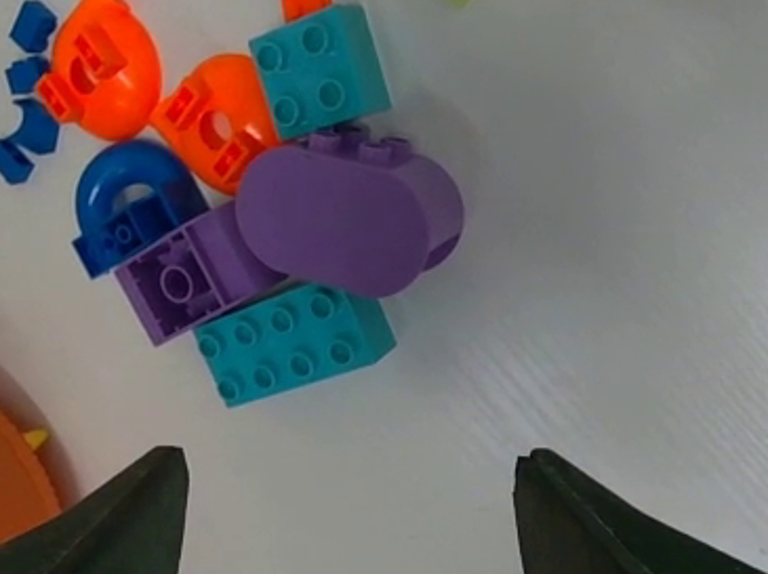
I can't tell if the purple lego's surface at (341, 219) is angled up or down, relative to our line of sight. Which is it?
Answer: Down
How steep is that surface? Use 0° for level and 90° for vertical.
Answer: 0 deg
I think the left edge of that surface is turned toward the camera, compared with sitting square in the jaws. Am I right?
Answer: No
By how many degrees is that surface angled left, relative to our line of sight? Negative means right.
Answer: 26
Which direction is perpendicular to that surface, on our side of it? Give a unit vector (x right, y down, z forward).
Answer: (-0.39, 0.25, -0.89)
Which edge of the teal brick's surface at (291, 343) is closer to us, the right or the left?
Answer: The right edge
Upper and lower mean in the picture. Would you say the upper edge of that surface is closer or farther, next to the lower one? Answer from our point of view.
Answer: Closer
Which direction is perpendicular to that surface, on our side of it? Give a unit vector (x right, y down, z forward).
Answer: (-0.38, 0.25, -0.89)
